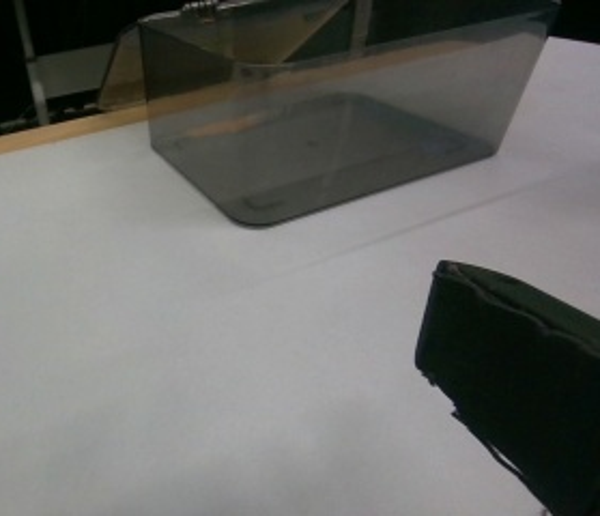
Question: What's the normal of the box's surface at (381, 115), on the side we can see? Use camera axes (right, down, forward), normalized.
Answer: x=0.58, y=0.55, z=-0.60

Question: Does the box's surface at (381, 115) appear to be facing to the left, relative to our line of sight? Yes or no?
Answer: No.

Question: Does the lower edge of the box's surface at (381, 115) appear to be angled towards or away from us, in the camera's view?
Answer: Away from us.

